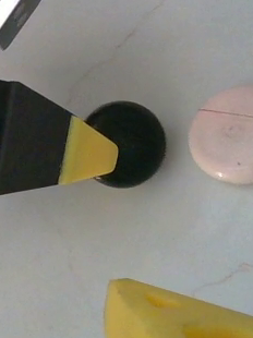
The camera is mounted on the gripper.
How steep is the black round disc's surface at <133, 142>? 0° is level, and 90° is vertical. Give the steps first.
Normal (right, down, forward): x=-0.14, y=-0.09, z=-0.99
Up: x=-0.53, y=-0.22, z=-0.82
Result: 26°
